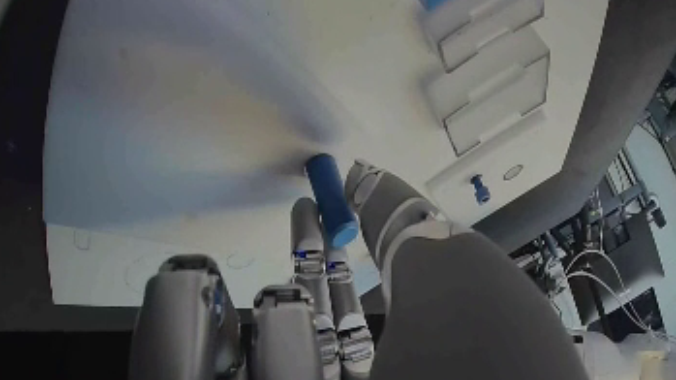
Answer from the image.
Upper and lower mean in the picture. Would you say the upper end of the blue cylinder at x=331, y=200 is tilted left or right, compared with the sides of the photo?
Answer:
Left
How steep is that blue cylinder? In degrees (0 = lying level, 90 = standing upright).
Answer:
85°
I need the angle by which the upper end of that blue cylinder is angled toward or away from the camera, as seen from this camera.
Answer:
Away by 27°
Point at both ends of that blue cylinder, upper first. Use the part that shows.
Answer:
x=318, y=155 and x=344, y=245
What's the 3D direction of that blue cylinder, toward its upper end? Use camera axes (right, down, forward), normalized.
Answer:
(-0.31, -0.83, 0.47)
